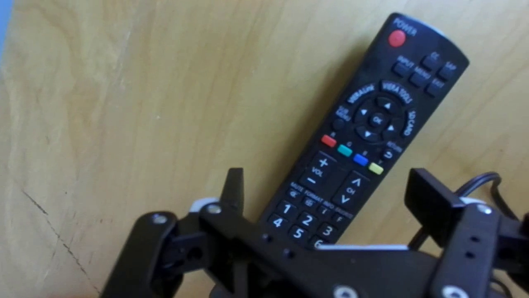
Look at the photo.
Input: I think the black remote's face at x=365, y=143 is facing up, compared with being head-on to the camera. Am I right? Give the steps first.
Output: Normal (right, down, forward): [-0.06, 0.25, -0.97]
Result: No.
